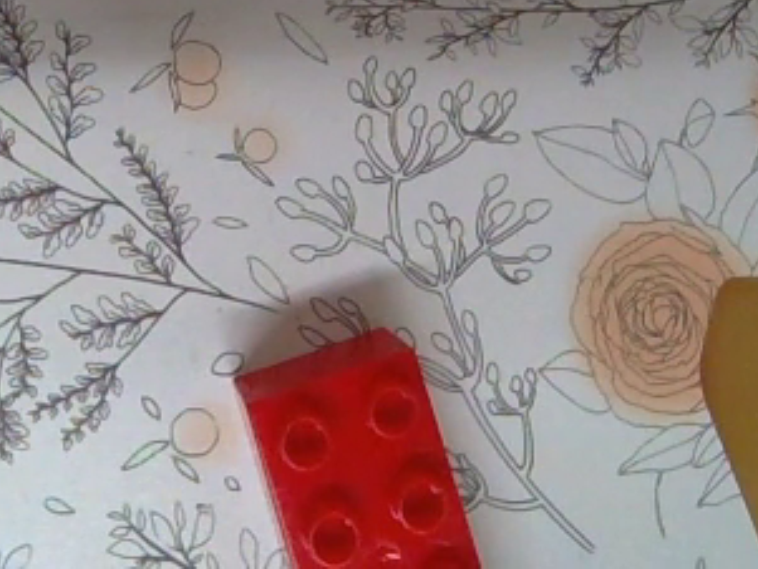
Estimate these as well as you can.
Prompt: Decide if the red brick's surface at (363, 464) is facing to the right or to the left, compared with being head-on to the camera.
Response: To the right

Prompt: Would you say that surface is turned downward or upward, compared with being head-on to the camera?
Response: Downward

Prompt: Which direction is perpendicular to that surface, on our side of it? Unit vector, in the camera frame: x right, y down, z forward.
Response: x=0.29, y=0.09, z=-0.95

